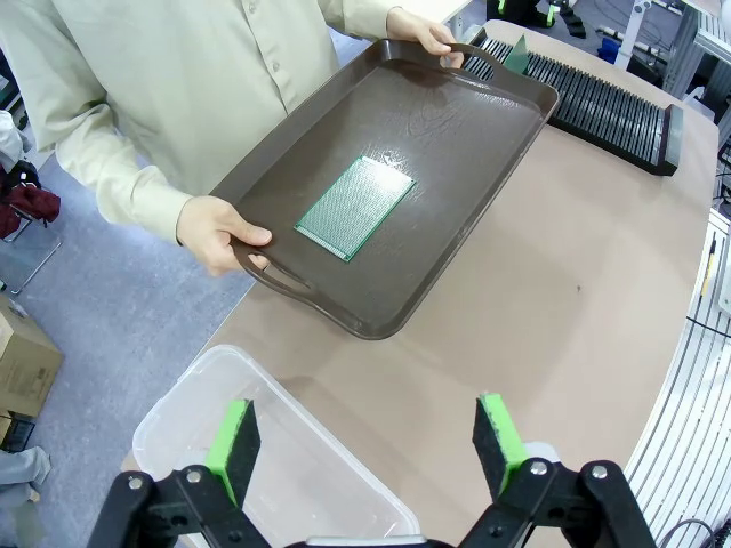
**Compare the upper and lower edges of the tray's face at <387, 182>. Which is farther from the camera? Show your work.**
Normal (right, down, forward): [-0.21, -0.39, -0.90]
Result: upper

